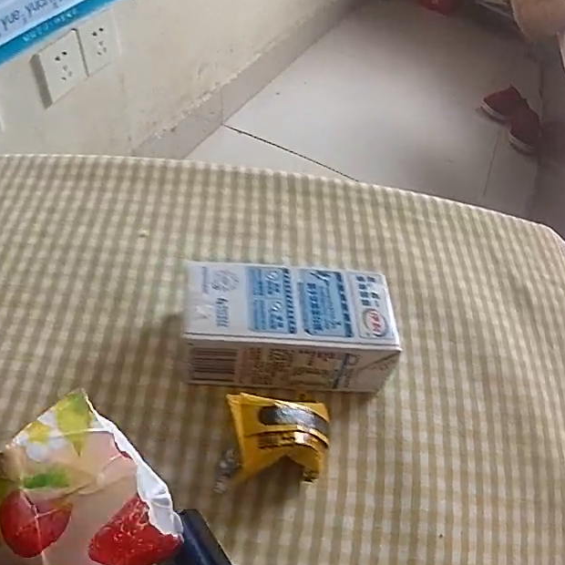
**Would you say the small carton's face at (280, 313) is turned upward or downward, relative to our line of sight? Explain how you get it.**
Normal (right, down, forward): [0.14, -0.67, -0.73]
Result: upward

